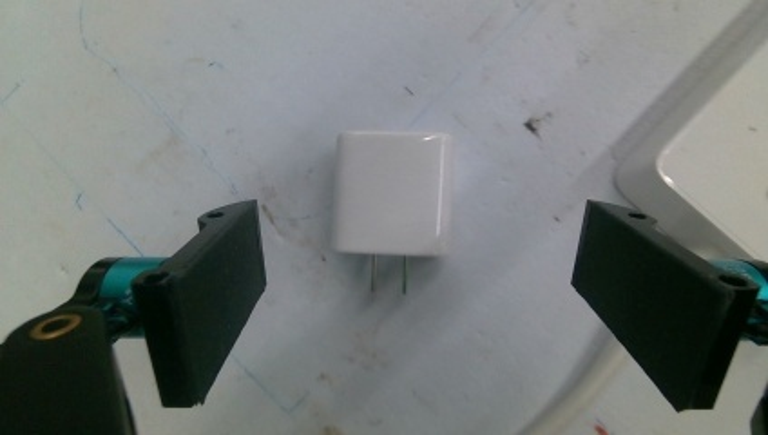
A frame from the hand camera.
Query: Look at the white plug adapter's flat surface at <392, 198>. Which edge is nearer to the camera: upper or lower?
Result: lower
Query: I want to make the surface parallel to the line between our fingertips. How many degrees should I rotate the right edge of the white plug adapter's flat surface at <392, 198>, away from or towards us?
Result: turn it away from us by 2°
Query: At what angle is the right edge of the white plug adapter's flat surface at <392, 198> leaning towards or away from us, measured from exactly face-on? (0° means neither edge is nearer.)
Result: towards by 1°
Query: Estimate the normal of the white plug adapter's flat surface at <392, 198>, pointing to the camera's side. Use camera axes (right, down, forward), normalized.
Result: [-0.04, -0.14, -0.99]
